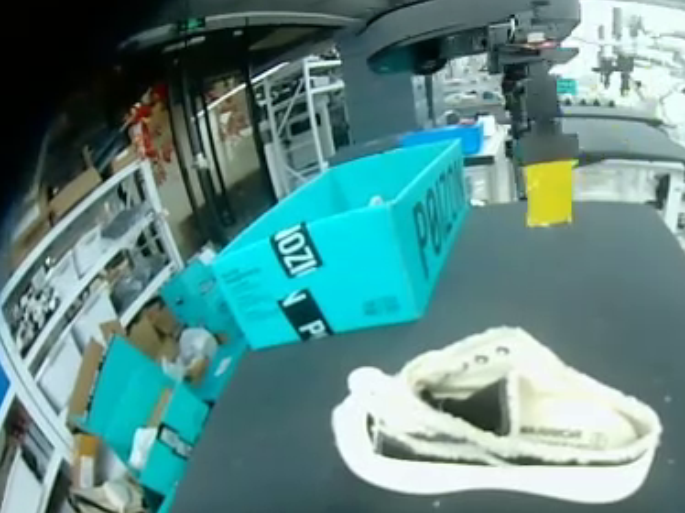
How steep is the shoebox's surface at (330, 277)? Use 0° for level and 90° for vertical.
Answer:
90°
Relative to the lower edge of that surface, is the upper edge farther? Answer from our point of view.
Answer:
No
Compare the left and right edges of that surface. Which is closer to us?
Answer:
Right
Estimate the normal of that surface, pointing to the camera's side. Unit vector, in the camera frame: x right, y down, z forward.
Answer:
[-0.35, 0.45, -0.82]
